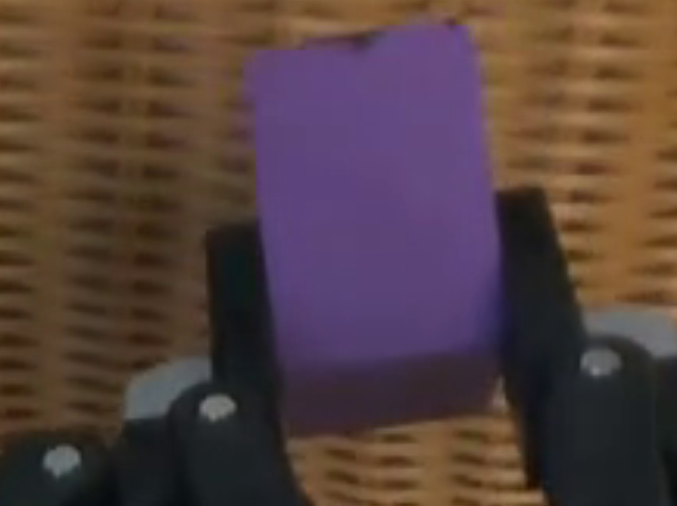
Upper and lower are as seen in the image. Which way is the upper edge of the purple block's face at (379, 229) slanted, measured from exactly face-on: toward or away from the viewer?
away

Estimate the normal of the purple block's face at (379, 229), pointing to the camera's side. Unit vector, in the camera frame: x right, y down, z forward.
(-0.03, -0.20, -0.98)

